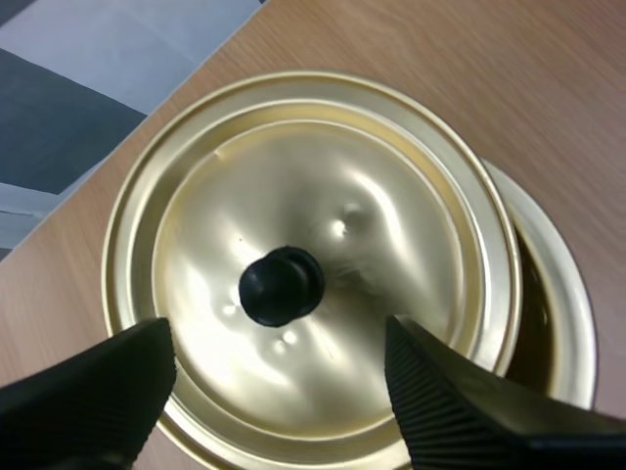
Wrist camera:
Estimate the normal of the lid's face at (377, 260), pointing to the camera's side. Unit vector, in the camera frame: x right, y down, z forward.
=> [-0.26, -0.03, -0.96]
